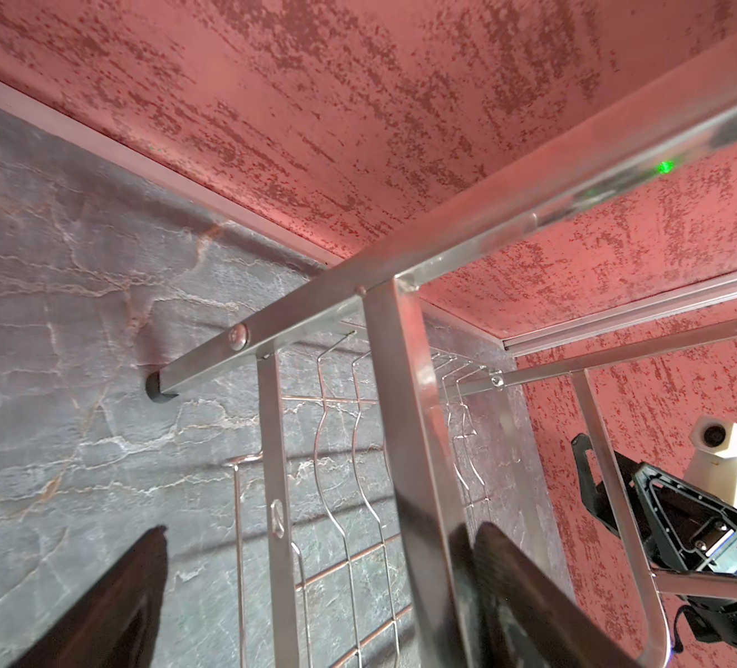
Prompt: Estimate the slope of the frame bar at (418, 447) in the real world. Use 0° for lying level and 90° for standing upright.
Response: 1 deg.

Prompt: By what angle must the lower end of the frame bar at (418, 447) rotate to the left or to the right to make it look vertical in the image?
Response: Turn it 10 deg to the left.

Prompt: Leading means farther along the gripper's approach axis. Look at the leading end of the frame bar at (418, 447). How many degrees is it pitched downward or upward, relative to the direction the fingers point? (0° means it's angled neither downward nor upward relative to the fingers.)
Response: 44 deg upward.

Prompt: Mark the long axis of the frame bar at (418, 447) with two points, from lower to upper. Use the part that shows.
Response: (458, 667) and (387, 280)

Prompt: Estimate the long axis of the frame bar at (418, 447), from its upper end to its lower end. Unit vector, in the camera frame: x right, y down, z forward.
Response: [0.16, 0.94, -0.31]

